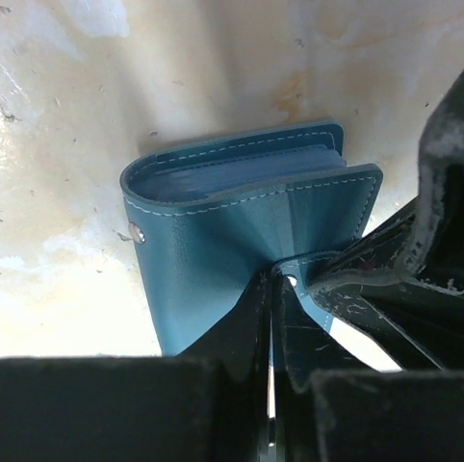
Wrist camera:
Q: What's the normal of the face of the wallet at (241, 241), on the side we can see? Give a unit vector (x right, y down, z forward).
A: x=0.29, y=0.62, z=-0.73
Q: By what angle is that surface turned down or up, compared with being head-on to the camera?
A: Down by 42°.
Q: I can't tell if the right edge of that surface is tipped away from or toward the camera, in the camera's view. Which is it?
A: Away.
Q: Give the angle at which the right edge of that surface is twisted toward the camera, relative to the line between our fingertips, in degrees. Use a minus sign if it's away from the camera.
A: -21
